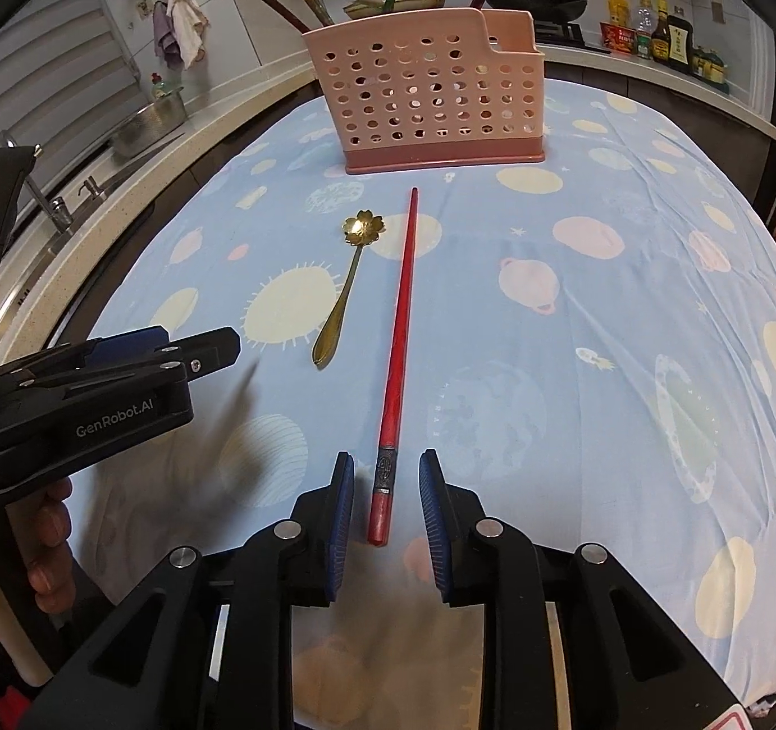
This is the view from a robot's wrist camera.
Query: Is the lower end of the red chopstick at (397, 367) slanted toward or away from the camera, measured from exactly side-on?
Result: toward the camera
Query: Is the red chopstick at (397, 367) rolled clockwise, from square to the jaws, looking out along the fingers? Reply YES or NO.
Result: YES
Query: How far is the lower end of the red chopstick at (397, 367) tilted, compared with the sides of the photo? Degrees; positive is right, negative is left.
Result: -6
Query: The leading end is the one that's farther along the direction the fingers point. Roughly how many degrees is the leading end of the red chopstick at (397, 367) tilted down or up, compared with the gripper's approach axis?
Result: up by 45°
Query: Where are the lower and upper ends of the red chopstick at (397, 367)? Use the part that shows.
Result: (376, 546) and (416, 188)
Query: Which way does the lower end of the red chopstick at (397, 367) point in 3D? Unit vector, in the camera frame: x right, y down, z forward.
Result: (-0.11, 0.84, -0.53)
